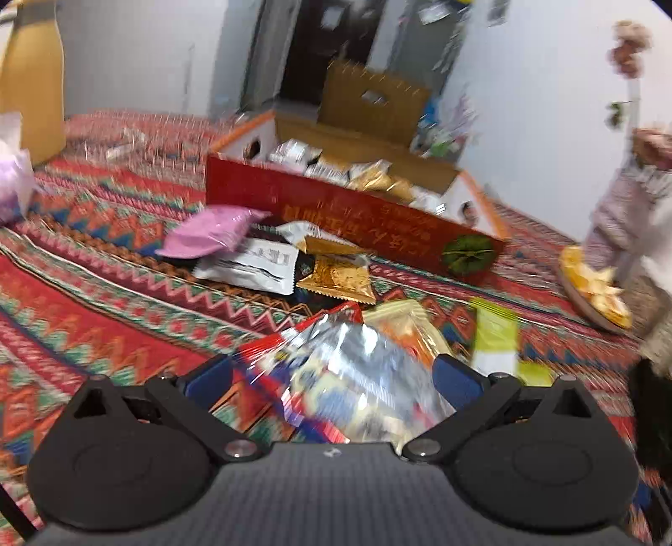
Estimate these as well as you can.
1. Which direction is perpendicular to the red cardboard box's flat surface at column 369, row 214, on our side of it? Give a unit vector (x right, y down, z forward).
(-0.12, 0.66, -0.74)
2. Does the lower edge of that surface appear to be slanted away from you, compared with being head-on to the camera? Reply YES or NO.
YES
